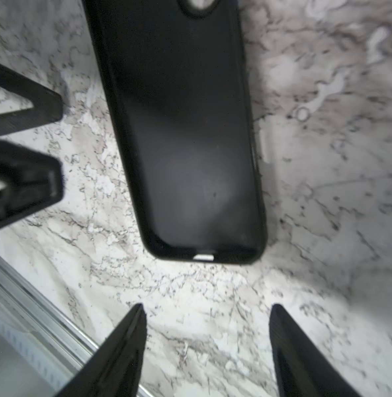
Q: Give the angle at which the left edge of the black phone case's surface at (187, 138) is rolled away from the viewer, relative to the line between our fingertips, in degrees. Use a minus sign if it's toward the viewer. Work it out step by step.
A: Normal (right, down, forward): x=-0.43, y=0.31, z=-0.85
Line between the fingertips: x=1.00, y=0.00, z=-0.05
Result: 23
